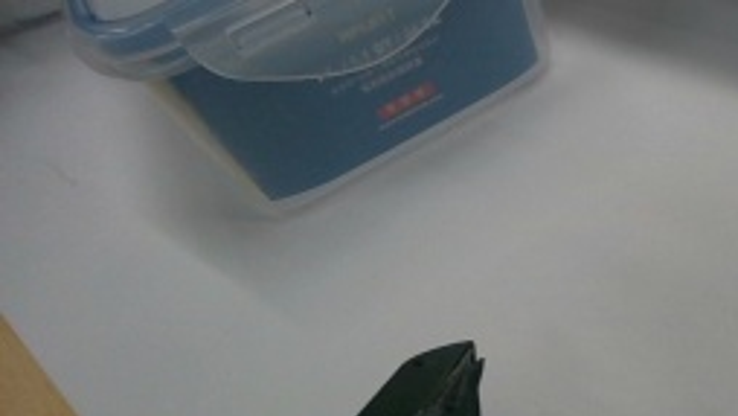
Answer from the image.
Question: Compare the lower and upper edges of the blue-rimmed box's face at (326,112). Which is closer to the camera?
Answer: the upper edge

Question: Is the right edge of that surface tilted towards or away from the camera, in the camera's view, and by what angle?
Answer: away from the camera by 17°

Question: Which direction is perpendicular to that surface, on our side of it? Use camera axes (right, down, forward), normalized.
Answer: [0.30, 0.58, -0.76]

